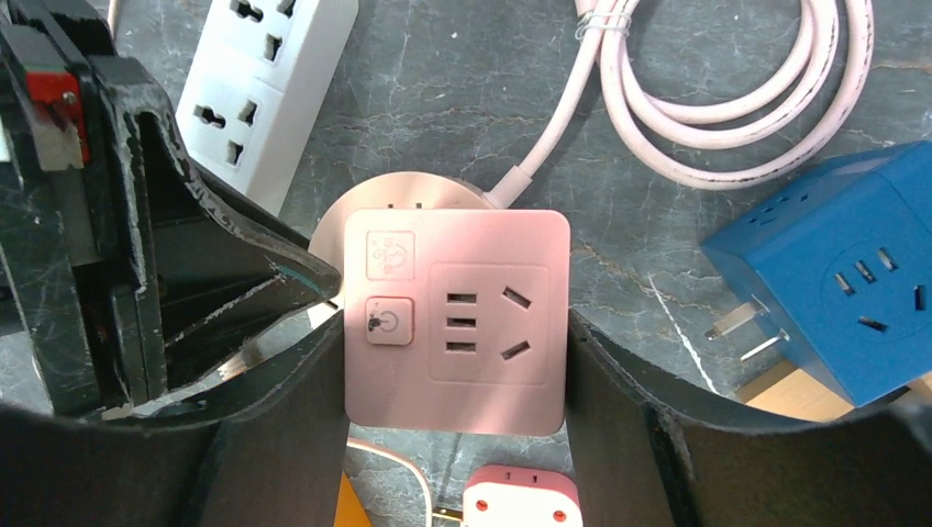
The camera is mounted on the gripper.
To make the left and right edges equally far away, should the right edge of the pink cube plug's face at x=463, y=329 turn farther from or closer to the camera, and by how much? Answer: Turn it farther from the camera by 6°.
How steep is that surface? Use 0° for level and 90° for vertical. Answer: 7°.
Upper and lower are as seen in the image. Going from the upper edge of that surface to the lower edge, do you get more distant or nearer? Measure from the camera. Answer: More distant.
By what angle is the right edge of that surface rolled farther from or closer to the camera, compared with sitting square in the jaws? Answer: Closer by 6°.
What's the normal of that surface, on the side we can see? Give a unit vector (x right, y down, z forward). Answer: x=-0.10, y=0.09, z=-0.99
